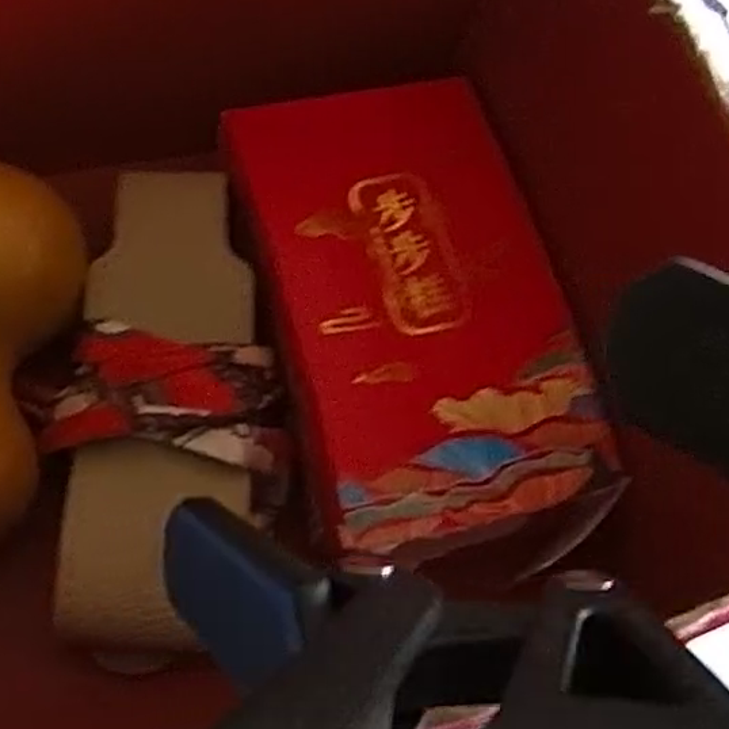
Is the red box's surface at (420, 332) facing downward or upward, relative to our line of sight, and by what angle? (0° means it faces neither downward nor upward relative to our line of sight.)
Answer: upward by 28°
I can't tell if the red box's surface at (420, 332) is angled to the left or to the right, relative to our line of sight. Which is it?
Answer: to the right
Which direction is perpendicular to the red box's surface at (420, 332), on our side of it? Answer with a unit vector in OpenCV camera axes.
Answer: x=0.29, y=-0.42, z=-0.86
